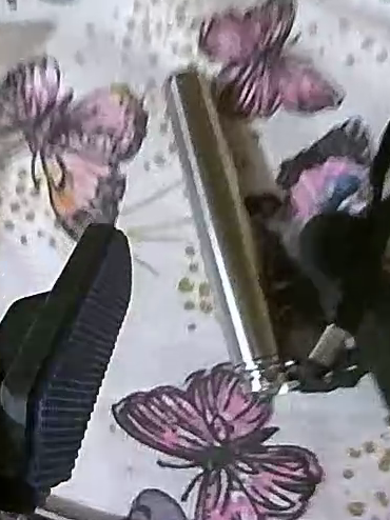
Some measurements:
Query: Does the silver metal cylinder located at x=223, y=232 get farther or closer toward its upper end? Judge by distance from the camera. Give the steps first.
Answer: Ends: upper x=182, y=70; lower x=268, y=393
Axis, lower to upper (right, down, forward): [-0.21, -0.89, 0.40]
Result: farther
